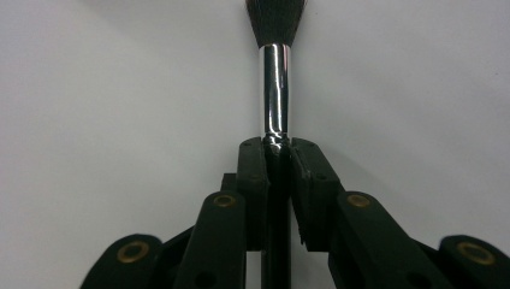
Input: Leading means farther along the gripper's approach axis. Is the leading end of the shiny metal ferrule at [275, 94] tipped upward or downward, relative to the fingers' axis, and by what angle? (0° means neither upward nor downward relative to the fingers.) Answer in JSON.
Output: {"direction": "up", "degrees": 71}
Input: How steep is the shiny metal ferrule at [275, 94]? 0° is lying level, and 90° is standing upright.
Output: 5°
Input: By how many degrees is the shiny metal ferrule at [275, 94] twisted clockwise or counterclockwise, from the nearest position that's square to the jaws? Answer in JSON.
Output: {"direction": "CCW", "degrees": 2}
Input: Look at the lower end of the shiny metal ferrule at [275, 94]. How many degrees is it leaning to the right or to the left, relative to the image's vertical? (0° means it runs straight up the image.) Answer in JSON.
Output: {"direction": "right", "degrees": 1}
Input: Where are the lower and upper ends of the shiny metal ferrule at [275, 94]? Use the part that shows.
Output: [276, 142] and [274, 43]
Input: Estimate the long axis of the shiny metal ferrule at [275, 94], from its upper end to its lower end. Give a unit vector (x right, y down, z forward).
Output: (0.02, 1.00, -0.01)
